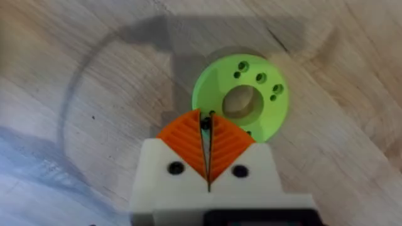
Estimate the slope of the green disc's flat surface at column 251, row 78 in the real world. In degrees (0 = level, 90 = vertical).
1°

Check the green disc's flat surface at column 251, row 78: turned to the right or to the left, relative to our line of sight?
to the right

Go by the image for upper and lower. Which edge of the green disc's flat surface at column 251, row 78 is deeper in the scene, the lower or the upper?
the lower edge

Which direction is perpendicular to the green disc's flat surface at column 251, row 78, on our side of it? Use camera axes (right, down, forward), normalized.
[0.11, 0.30, -0.95]

